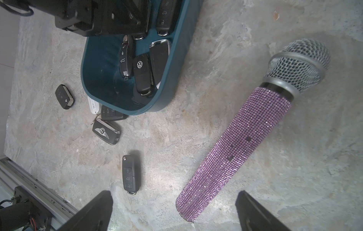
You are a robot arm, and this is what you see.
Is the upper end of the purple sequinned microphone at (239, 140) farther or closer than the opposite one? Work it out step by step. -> Ends: upper (316, 40); lower (181, 215)
Axis, lower to upper (right, down, forward): x=0.53, y=-0.83, z=-0.20
Result: Closer
